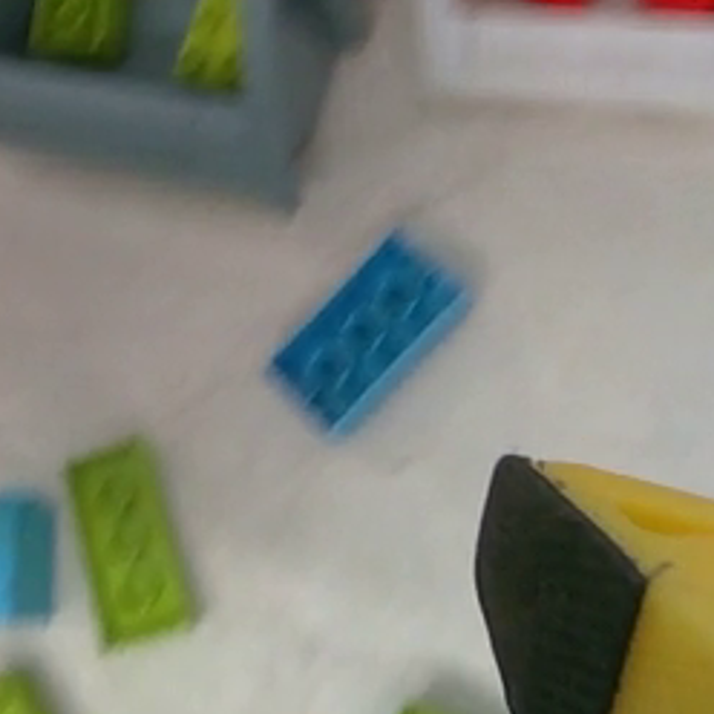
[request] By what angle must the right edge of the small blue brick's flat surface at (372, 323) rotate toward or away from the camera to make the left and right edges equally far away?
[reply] Turn it away from the camera by 13°
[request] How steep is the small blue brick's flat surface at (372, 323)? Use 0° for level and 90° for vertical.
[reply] 4°
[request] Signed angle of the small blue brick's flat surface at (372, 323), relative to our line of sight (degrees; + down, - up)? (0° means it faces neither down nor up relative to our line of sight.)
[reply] -8
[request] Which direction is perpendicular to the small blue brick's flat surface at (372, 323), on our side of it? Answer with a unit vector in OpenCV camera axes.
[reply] [-0.24, -0.10, -0.97]
